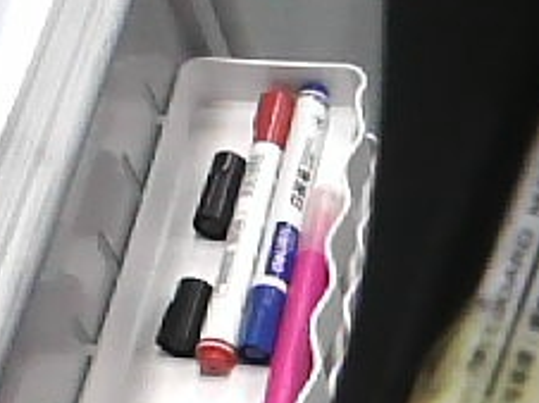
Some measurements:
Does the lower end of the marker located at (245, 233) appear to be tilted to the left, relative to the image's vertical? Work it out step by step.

Ends: lower (210, 374); upper (280, 87)
Result: yes

